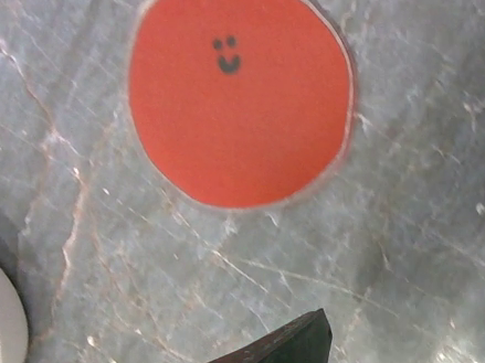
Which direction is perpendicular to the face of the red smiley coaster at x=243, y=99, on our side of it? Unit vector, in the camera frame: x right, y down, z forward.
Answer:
(-0.59, 0.03, -0.81)
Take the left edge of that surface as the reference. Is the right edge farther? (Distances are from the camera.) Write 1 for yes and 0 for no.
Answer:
0
